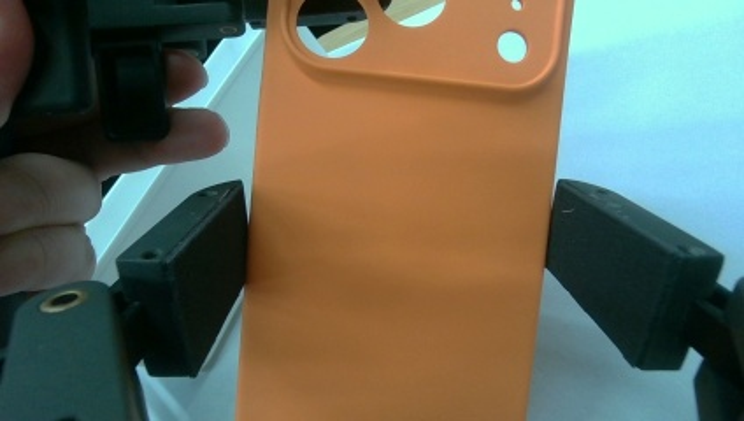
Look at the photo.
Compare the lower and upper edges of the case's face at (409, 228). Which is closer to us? upper
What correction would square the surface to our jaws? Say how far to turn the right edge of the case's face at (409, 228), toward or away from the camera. turn it away from the camera by 2°
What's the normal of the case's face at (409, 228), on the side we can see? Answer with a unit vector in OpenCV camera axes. [-0.02, 0.10, -0.99]
